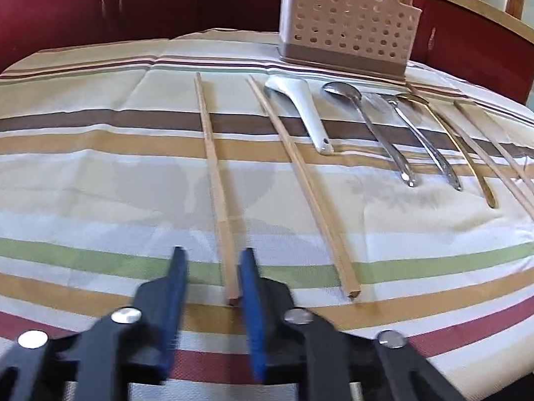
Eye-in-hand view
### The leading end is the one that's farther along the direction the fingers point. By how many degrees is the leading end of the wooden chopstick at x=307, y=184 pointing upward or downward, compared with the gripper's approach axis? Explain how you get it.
Ends: upper x=250, y=75; lower x=356, y=296
Axis, lower to upper (right, down, forward): (-0.23, -0.70, 0.67)
Fingers: (-0.17, -0.32, 0.93)
Result: Upward by 26°

